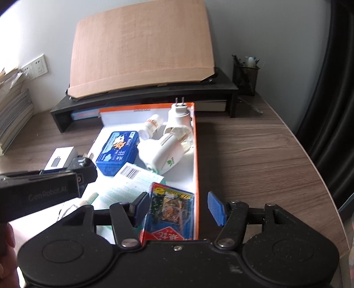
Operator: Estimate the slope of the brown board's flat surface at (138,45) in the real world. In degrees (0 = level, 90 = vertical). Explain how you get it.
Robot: Normal (right, down, forward): [-0.02, 0.13, -0.99]
Up: [-0.06, -0.75, -0.66]
Result: 56°
